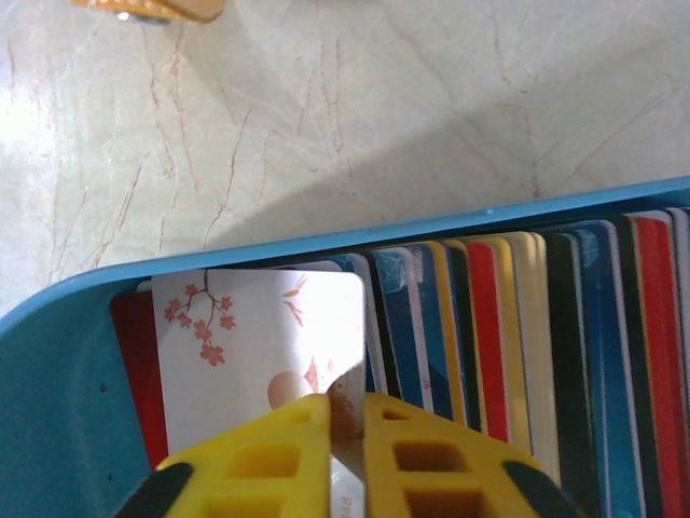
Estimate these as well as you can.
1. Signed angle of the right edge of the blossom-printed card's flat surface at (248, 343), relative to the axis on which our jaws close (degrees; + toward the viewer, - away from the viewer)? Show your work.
Normal (right, down, forward): [-0.24, 0.13, -0.96]
Line between the fingertips: [1.00, -0.01, 0.00]
Result: 14
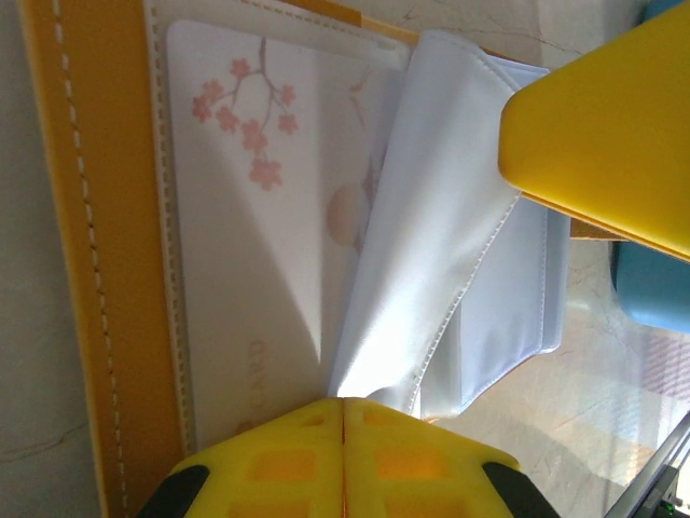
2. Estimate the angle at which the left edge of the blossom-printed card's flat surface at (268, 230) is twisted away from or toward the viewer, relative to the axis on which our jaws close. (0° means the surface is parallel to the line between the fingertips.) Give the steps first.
Normal (right, down, forward): [0.66, 0.10, -0.75]
Line between the fingertips: [1.00, -0.01, 0.01]
Result: 40° toward
